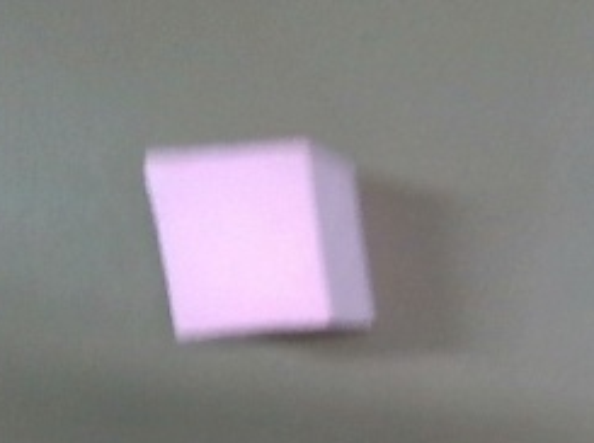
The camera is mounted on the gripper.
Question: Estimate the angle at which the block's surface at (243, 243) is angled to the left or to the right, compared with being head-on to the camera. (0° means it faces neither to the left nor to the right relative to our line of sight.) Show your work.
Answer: Normal (right, down, forward): x=-0.33, y=-0.07, z=-0.94
Result: 22° to the left

